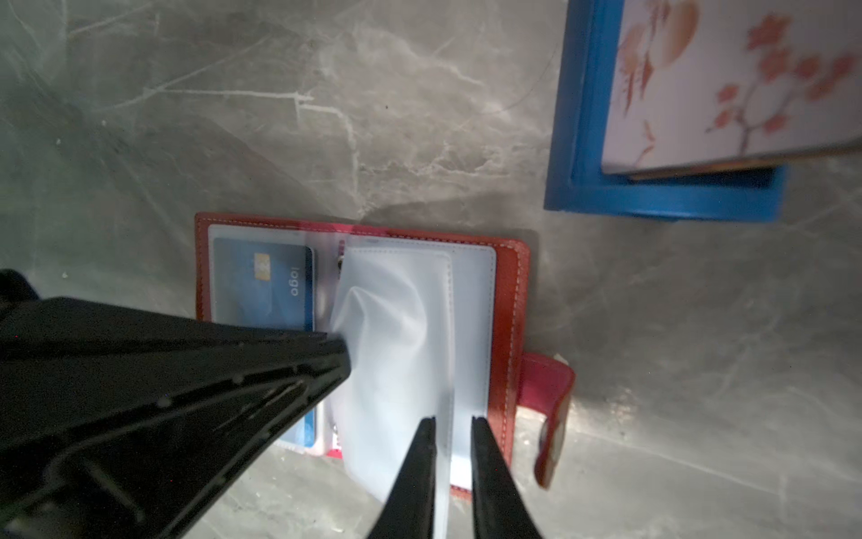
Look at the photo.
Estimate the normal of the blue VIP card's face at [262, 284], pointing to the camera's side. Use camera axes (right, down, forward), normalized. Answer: [-0.29, 0.14, -0.95]
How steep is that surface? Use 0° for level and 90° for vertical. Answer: 1 degree
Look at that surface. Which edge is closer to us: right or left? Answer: the right edge
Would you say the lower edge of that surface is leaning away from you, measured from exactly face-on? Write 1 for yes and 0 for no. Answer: 1
